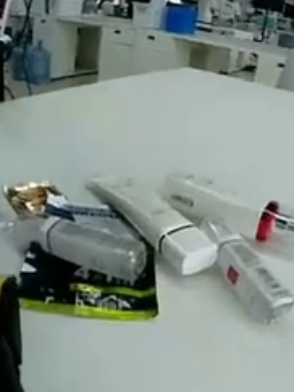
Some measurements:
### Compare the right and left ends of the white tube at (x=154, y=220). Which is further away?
left

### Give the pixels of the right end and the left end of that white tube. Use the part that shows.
(x=210, y=267) and (x=100, y=170)

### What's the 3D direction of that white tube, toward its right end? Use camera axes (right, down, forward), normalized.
[0.50, 0.42, -0.76]

